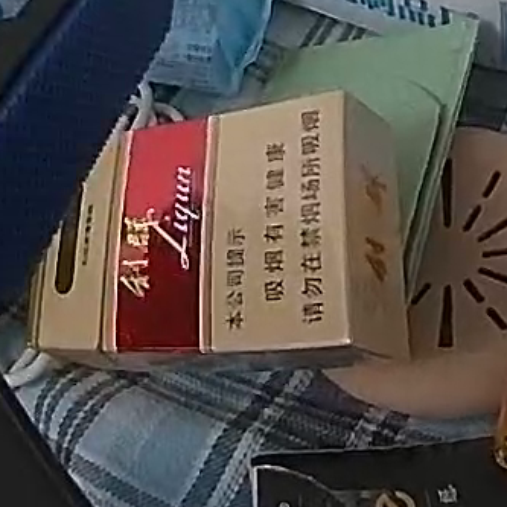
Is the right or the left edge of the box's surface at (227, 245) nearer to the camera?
the right edge
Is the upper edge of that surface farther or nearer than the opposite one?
farther
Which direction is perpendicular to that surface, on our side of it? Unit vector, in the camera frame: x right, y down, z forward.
(-0.56, -0.26, -0.79)
